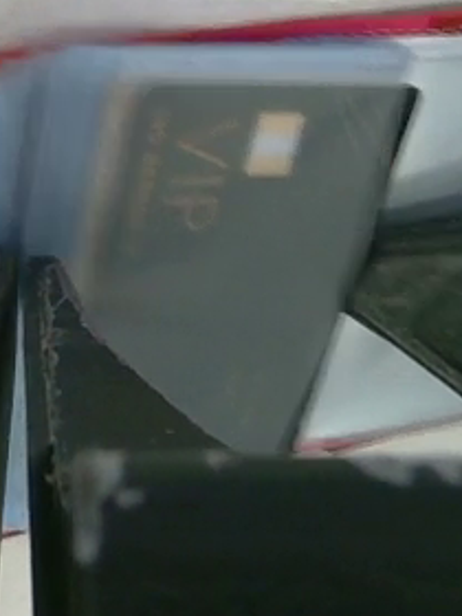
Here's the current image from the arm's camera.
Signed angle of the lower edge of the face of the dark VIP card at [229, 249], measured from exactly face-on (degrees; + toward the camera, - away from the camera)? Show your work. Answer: Normal (right, down, forward): [0.43, 0.53, -0.73]
Result: -33
